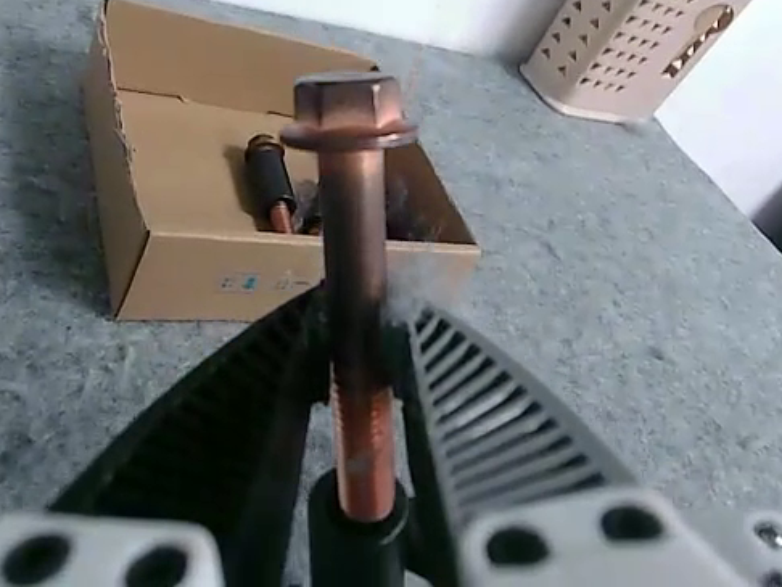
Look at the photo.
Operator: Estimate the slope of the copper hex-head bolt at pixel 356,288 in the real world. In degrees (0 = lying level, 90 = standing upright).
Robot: 53 deg.
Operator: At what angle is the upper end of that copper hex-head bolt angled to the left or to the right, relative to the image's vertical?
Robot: Left by 4 deg.
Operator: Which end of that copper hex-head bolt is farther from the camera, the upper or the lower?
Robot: Lower.
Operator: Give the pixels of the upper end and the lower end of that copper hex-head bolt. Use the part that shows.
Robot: 342,73 and 372,521
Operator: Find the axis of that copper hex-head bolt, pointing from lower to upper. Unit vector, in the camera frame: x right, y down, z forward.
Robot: [-0.05, -0.93, -0.36]
